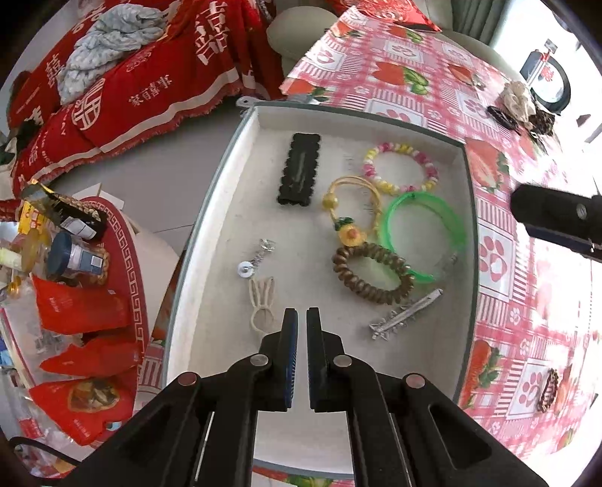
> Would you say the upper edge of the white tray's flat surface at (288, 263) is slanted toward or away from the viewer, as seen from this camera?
Away
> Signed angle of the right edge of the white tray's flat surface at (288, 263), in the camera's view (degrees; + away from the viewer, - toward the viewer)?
-7
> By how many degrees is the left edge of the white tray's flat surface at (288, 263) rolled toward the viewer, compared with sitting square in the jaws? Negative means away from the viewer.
-4
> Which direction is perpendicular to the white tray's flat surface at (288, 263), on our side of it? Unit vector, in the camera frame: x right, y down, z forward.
x=-0.07, y=-0.29, z=-0.95
